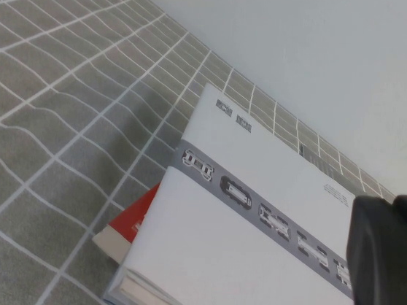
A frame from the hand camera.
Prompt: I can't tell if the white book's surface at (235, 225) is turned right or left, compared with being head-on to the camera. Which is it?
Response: Right.

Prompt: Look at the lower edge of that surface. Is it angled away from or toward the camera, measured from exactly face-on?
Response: Toward the camera.

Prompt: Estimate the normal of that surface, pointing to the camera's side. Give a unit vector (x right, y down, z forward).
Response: x=0.60, y=-0.66, z=-0.44

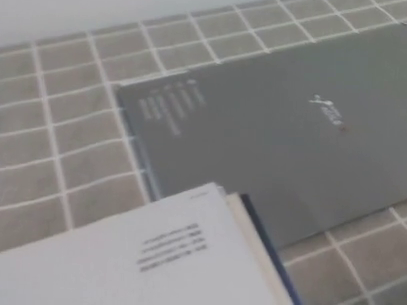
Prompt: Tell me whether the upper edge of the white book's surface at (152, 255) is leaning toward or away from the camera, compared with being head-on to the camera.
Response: Away from the camera.

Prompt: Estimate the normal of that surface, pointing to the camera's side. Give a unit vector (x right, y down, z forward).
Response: x=-0.07, y=-0.76, z=-0.64

